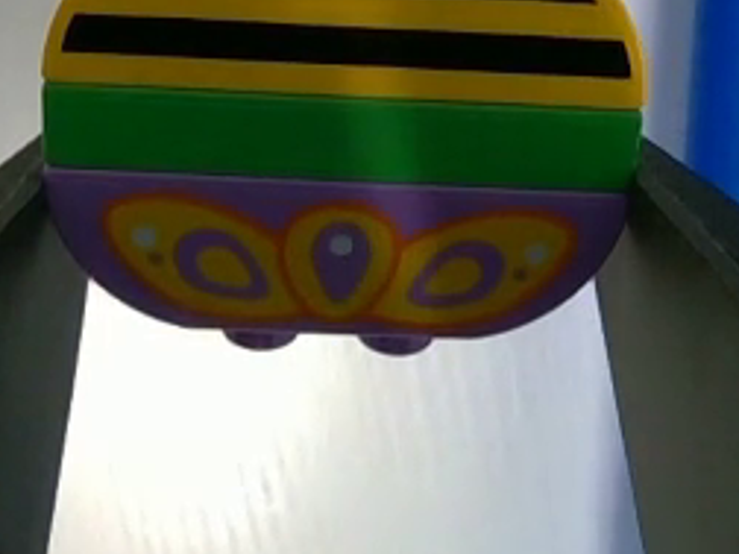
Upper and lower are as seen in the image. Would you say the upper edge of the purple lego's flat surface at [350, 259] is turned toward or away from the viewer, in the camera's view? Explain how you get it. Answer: Normal (right, down, forward): [0.02, 0.55, -0.84]
Result: toward the viewer
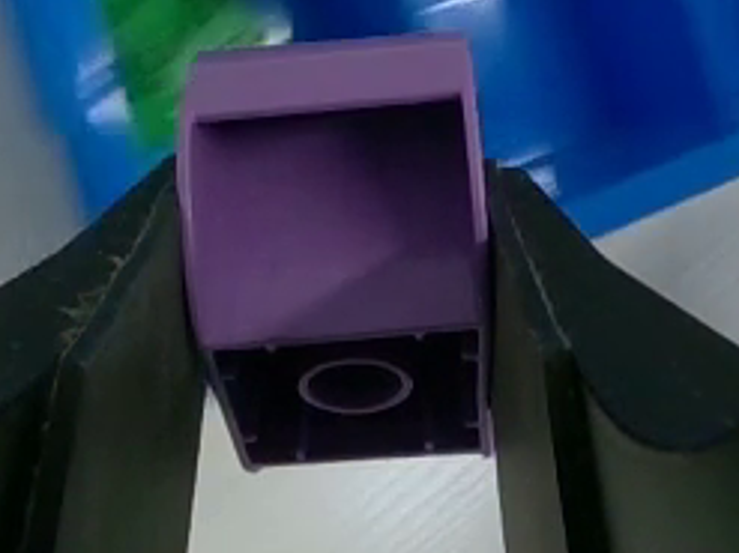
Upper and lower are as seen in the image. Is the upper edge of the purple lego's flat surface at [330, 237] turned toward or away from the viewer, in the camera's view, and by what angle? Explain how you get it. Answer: Normal (right, down, forward): [-0.01, -0.08, -1.00]
Result: 7 deg away from the viewer
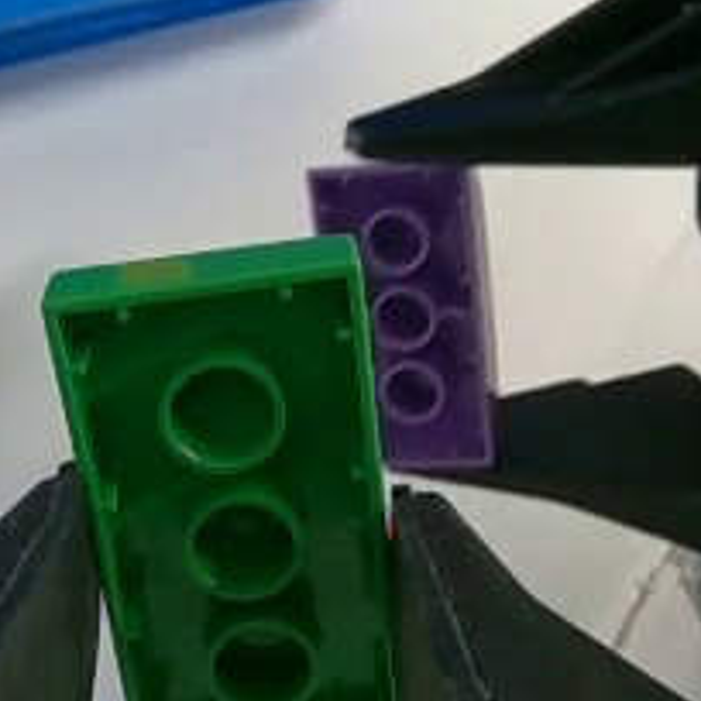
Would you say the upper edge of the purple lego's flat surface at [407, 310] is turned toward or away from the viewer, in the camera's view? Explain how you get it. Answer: Normal (right, down, forward): [-0.10, 0.28, -0.95]
Result: toward the viewer
